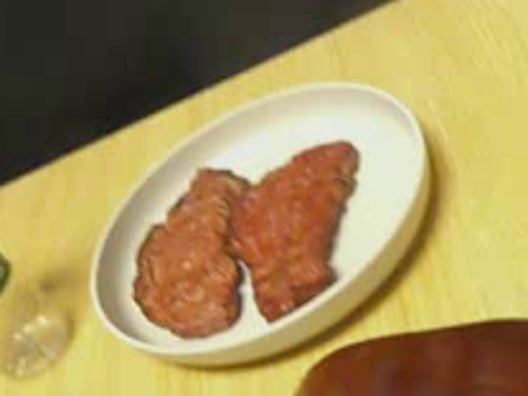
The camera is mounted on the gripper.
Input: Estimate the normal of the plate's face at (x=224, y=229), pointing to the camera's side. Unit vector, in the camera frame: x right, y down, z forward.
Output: (-0.48, -0.64, -0.60)
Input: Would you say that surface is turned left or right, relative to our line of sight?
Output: Left
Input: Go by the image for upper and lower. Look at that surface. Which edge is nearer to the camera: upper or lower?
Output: Lower
